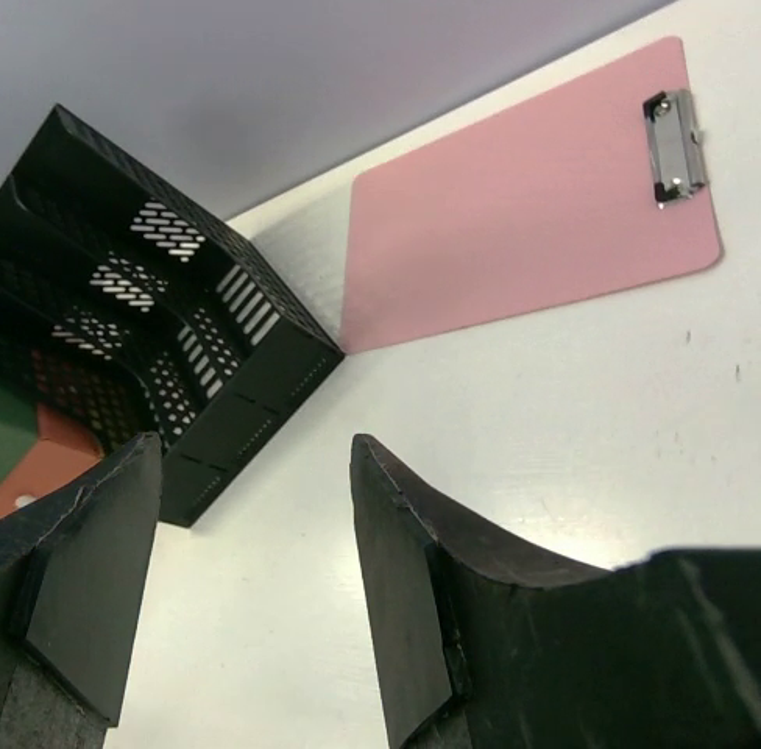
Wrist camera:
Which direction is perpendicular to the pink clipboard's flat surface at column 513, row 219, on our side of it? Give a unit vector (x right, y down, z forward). (-0.54, -0.36, -0.76)
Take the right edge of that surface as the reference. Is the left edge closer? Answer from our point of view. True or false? False.
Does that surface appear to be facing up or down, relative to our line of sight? Up.
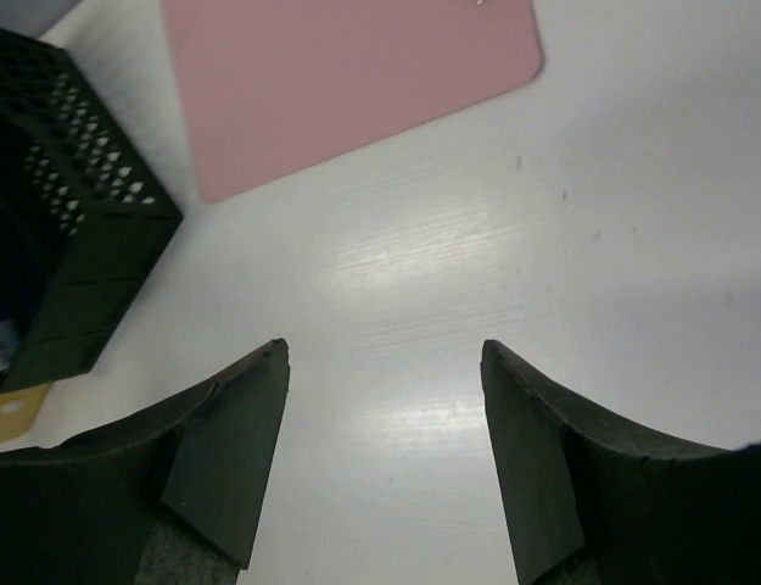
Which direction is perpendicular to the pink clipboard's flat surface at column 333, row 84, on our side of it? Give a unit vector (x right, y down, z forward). (-0.50, 0.10, -0.86)
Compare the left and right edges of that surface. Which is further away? The left edge.
